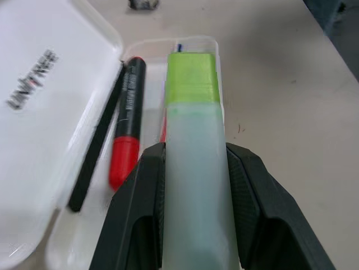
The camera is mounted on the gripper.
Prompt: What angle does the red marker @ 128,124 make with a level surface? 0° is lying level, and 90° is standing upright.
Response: 0°

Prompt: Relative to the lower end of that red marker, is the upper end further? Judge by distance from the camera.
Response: yes

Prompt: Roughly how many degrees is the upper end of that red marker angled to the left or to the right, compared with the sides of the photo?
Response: to the right by 8°

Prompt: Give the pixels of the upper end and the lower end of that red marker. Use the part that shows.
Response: 138,57 and 119,190

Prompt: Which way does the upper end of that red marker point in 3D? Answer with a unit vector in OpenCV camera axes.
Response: [-0.03, -0.80, 0.60]

